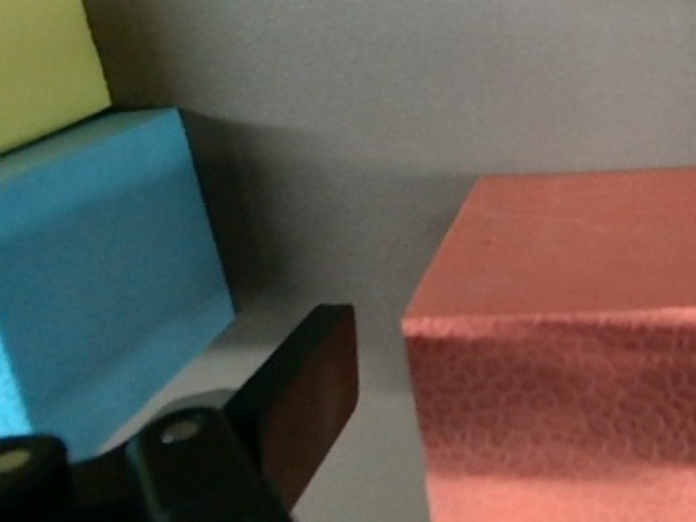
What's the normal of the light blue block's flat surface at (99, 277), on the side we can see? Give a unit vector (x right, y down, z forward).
(0.90, -0.05, -0.44)
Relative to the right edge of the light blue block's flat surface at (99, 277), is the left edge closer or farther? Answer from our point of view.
Closer
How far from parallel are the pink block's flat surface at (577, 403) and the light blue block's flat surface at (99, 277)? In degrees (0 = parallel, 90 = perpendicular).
89°
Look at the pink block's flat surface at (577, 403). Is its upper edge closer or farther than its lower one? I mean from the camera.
Closer
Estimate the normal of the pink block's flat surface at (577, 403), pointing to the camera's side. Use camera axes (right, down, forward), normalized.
(-0.36, 0.46, -0.82)
